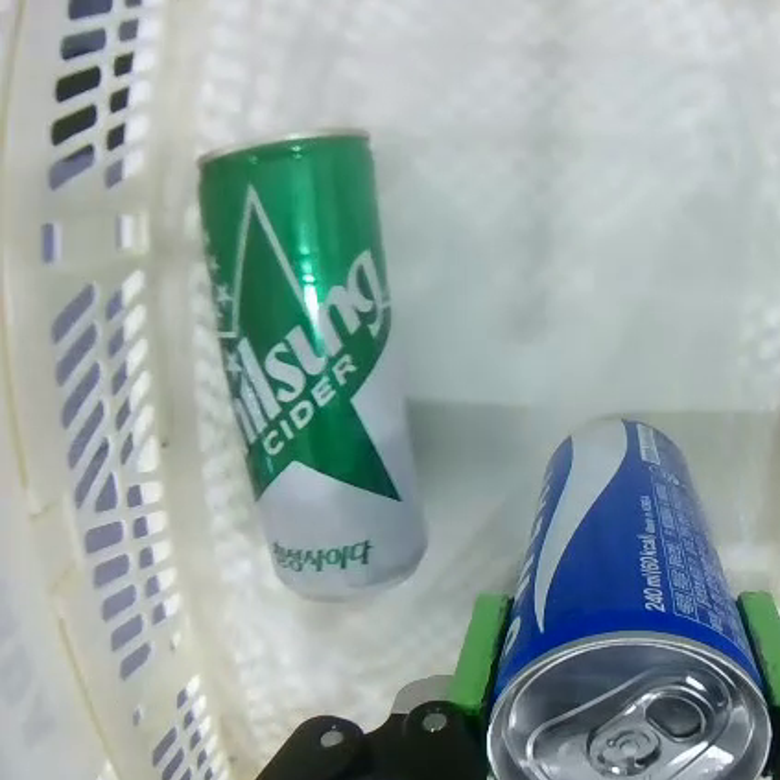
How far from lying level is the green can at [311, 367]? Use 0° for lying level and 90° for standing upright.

0 degrees

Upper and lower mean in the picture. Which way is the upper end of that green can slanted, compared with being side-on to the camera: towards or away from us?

towards us

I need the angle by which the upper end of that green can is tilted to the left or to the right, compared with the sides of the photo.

10 degrees to the left

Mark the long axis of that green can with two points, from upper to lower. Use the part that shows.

[279, 137] and [364, 594]

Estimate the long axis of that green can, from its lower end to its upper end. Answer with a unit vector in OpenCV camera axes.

(-0.17, -0.96, -0.23)

